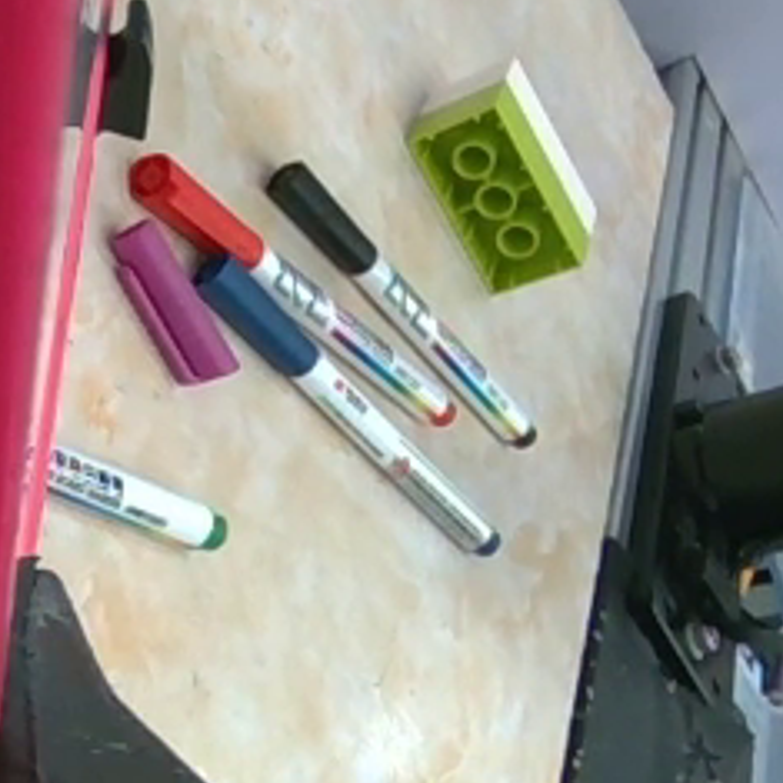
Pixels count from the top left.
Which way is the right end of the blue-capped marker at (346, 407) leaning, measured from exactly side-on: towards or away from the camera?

Away from the camera

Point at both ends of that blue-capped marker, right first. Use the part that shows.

(493, 553) and (205, 268)

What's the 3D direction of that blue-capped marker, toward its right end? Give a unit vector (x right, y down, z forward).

(0.49, 0.53, 0.69)

